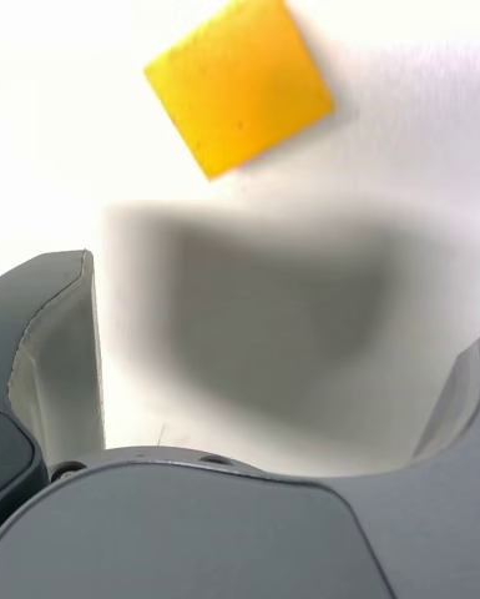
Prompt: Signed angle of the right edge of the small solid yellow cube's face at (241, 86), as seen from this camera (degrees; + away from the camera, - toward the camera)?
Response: -2

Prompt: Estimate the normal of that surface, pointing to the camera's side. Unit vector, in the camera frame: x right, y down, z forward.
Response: [-0.04, 0.47, -0.88]

